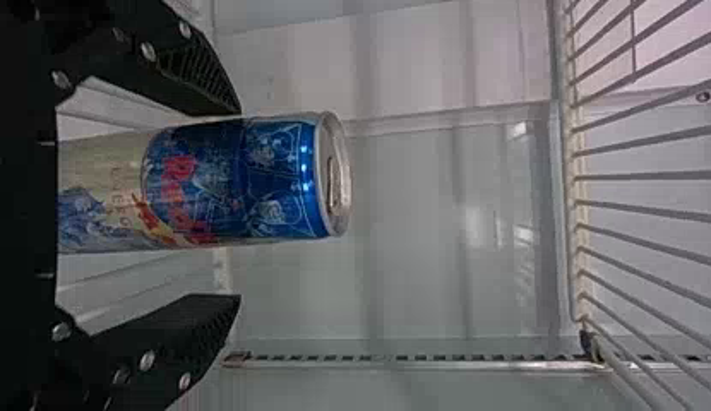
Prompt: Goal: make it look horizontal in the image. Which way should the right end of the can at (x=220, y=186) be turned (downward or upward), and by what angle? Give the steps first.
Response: Ends: right (x=350, y=171); left (x=51, y=205)
Result: turn it down by 7°

